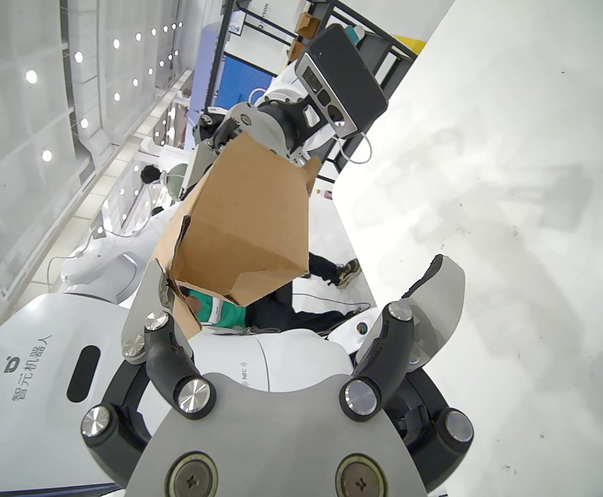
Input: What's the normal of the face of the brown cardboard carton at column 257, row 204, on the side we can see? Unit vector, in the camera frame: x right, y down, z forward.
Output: [0.57, -0.48, -0.67]
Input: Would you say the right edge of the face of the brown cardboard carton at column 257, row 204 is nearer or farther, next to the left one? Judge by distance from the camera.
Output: Farther.
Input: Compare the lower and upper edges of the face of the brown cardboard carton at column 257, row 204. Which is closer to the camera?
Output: Lower.
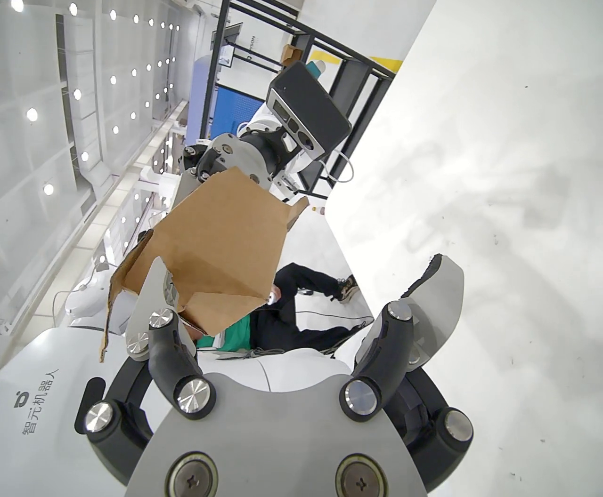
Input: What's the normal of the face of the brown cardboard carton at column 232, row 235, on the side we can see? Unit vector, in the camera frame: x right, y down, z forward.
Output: [0.51, -0.36, -0.78]
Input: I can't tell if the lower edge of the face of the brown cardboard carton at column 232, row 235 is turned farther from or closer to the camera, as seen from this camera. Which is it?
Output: Closer.
